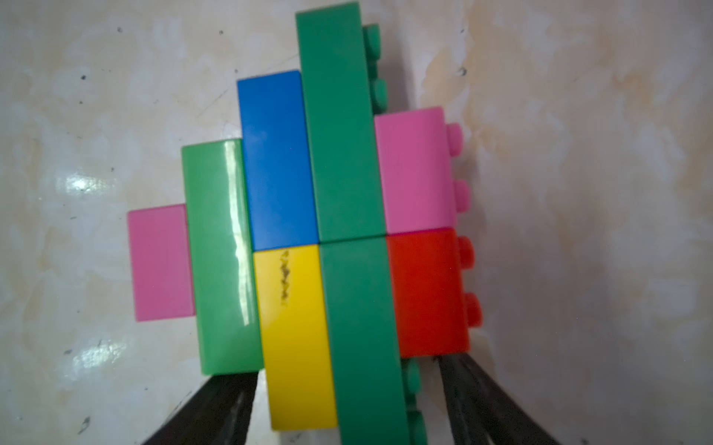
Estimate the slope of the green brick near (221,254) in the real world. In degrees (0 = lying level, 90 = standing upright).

0°.

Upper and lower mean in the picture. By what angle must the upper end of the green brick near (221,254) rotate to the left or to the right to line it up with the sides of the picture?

Turn it right by 4°.

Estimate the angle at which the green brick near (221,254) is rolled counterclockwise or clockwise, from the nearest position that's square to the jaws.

CCW by 7°.

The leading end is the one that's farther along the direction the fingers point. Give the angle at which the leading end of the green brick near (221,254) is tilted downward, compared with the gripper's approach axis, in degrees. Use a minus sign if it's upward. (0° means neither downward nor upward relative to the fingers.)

-62

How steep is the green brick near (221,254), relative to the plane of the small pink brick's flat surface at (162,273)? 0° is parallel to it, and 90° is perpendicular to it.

1°.

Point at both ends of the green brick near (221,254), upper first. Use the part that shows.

(213,138) and (230,379)

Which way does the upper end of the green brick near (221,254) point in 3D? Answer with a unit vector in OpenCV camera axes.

x=-0.09, y=-1.00, z=0.01

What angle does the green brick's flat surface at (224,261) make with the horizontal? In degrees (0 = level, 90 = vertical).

0°.

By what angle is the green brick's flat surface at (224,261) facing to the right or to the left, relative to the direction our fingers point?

Left by 4°.

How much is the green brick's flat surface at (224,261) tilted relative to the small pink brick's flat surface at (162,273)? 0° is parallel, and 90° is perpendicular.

1°.

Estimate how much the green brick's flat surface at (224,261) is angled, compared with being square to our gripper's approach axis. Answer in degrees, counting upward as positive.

28

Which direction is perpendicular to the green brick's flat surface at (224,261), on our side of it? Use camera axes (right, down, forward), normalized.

x=-0.03, y=0.00, z=-1.00

